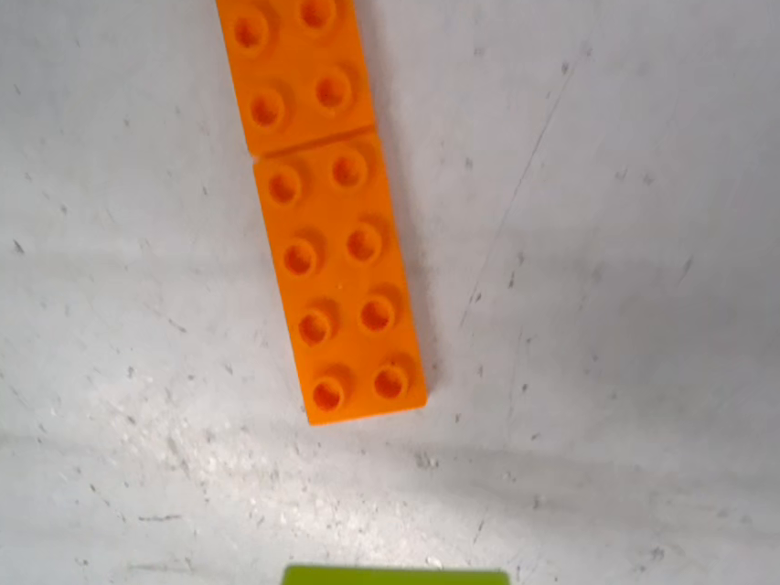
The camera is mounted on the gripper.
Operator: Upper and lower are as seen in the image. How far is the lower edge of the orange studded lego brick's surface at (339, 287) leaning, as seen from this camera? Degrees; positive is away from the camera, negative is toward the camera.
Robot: 3
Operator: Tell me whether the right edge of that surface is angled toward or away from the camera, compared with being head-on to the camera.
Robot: Toward the camera.
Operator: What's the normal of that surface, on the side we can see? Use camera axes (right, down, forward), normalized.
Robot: (-0.11, 0.05, -0.99)
